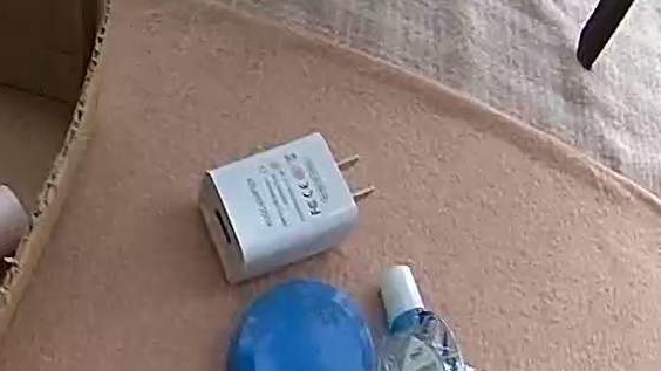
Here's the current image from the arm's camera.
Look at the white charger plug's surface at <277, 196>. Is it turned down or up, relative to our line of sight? Up.
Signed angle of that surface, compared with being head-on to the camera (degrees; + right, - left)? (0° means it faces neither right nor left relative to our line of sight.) 17
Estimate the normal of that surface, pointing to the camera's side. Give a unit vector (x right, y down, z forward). (0.32, -0.48, -0.81)
